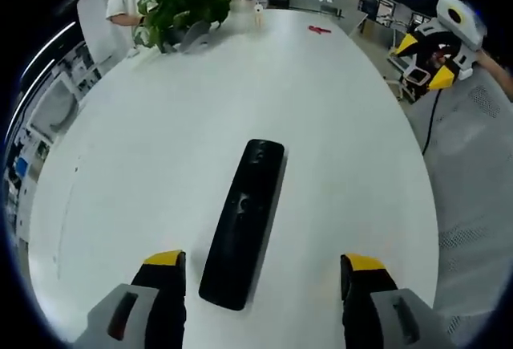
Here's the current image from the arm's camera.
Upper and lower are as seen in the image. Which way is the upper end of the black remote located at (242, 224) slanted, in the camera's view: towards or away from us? Away
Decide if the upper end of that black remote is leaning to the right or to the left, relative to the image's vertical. Right
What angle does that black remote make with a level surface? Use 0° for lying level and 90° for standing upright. 2 degrees
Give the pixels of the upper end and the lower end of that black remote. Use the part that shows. (267, 140) and (220, 306)
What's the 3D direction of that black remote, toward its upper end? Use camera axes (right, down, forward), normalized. x=0.26, y=-0.87, z=0.41
